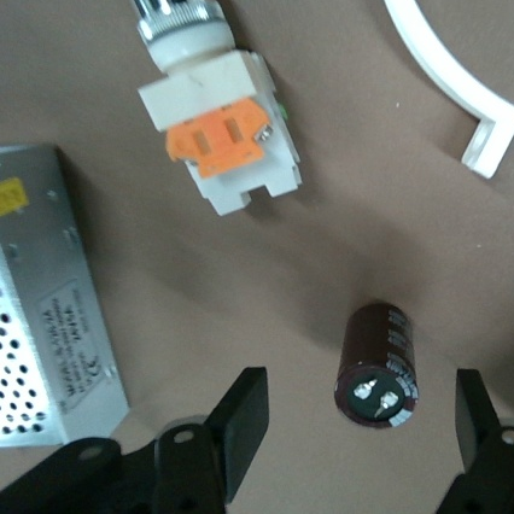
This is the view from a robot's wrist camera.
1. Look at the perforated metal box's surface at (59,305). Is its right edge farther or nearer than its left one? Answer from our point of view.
farther
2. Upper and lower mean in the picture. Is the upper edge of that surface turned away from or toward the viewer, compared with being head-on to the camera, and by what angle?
away by 1°
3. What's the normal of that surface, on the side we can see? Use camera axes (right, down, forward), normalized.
(0.95, -0.05, -0.31)
